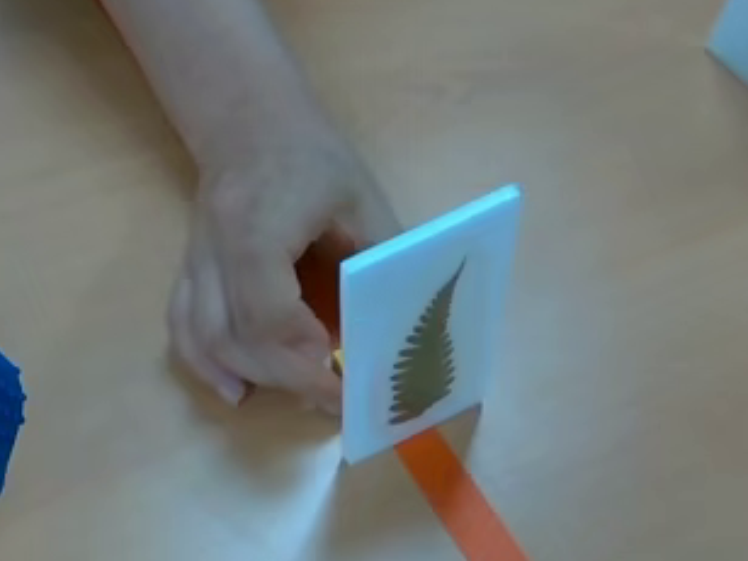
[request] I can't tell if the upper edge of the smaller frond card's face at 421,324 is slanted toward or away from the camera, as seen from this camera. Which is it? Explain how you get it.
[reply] Normal (right, down, forward): (0.55, 0.60, -0.58)
Result: toward the camera
